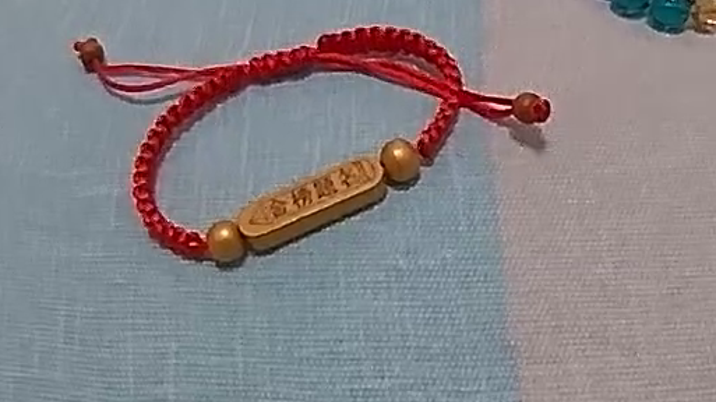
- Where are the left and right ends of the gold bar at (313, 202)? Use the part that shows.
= (242, 234) and (384, 171)
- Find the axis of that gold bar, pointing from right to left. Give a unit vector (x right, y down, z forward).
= x=-0.91, y=0.39, z=-0.12
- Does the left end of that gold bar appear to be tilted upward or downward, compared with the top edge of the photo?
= Downward.
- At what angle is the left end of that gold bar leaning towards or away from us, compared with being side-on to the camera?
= Towards us by 4 degrees.
